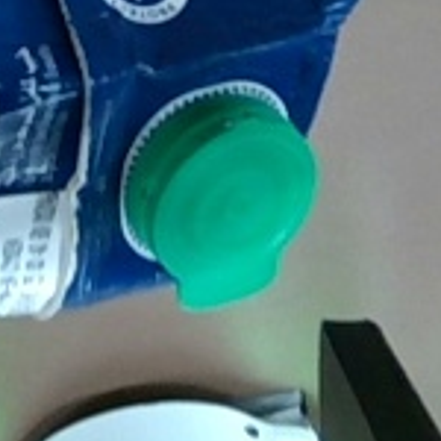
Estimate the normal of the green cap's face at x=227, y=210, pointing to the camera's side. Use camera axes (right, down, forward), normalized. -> x=0.39, y=0.57, z=-0.73
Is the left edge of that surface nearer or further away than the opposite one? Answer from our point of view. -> Nearer
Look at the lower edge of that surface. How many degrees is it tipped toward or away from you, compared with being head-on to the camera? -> Away from me by 38°
